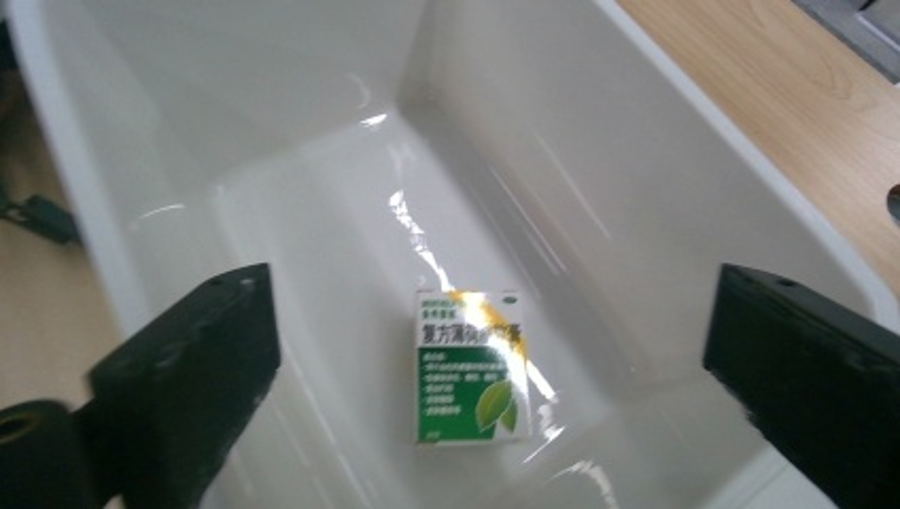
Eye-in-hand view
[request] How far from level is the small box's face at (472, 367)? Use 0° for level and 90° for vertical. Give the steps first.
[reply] Normal (right, down, forward): [0.12, -0.30, -0.95]
Up: [0.09, -0.38, -0.92]
Result: 5°
